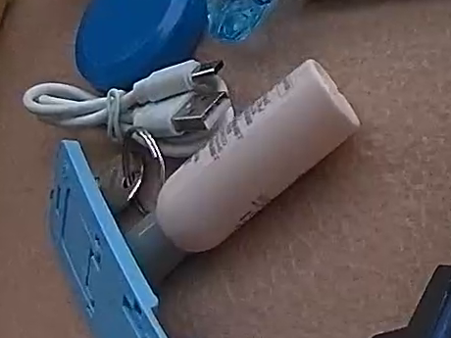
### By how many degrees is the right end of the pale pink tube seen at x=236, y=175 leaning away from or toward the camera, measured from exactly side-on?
22 deg toward

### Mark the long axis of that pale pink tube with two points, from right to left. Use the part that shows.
x=337, y=86 and x=141, y=267

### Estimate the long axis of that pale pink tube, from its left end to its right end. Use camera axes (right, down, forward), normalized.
[0.70, -0.61, -0.36]

